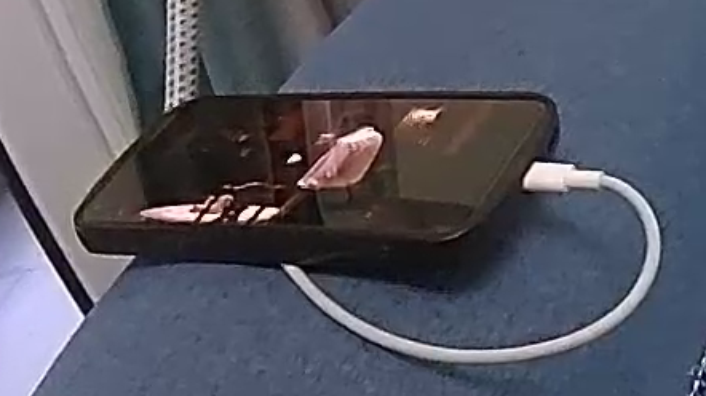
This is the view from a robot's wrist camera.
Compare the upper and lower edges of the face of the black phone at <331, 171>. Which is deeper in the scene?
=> The upper edge
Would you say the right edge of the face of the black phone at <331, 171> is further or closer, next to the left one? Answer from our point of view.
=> Closer
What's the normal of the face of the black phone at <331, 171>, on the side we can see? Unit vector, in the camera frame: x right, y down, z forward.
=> (-0.28, -0.81, -0.51)
